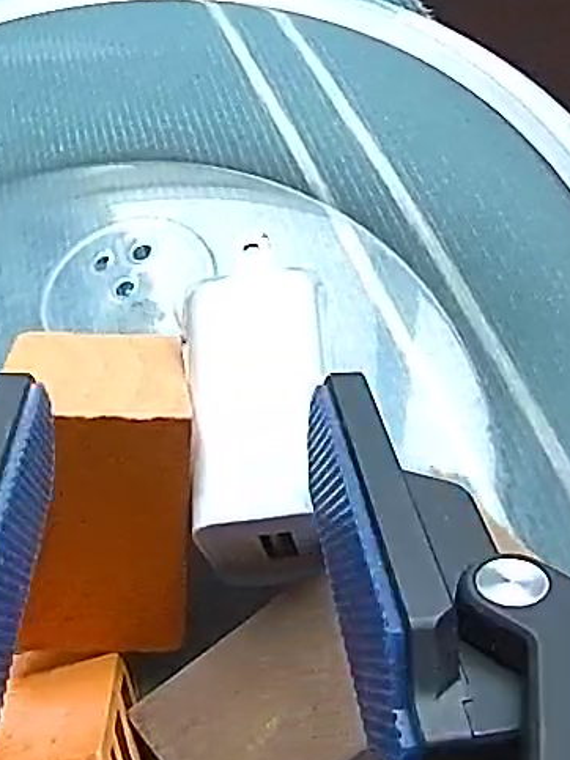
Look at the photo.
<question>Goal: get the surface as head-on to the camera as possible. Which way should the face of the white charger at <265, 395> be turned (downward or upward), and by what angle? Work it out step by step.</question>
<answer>Normal (right, down, forward): (-0.07, -0.52, -0.85)
Result: turn it 30° down</answer>
